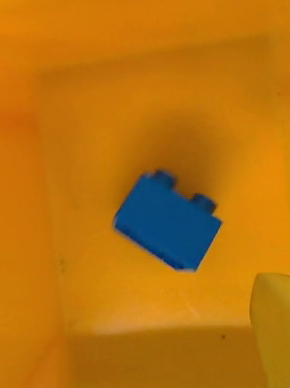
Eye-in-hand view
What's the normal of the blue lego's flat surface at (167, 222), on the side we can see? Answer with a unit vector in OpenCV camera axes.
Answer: (-0.07, 0.10, -0.99)
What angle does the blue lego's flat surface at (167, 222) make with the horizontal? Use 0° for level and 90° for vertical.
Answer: 3°
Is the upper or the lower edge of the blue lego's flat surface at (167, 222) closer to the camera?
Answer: Upper
